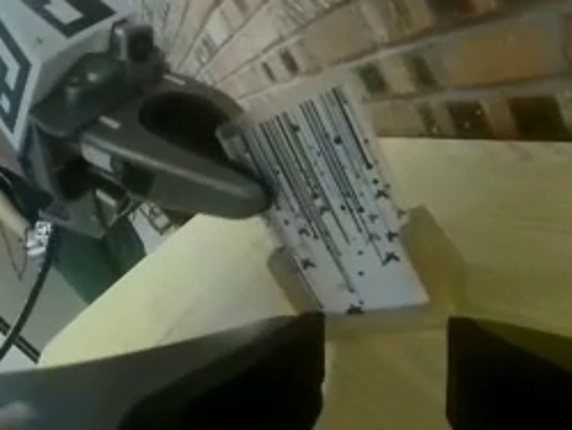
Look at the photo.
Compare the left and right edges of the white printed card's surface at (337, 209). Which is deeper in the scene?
left
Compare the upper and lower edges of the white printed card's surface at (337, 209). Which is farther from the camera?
lower
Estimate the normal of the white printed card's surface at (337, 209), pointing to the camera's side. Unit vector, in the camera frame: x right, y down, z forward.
x=-0.50, y=0.47, z=-0.73
